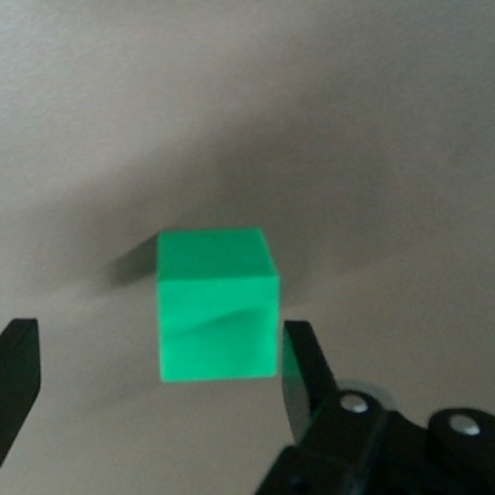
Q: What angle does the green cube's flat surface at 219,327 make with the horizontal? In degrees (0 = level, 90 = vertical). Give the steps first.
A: Normal (right, down, forward): x=0.09, y=0.31, z=-0.94
Up: x=0.11, y=0.43, z=-0.89
Result: 8°
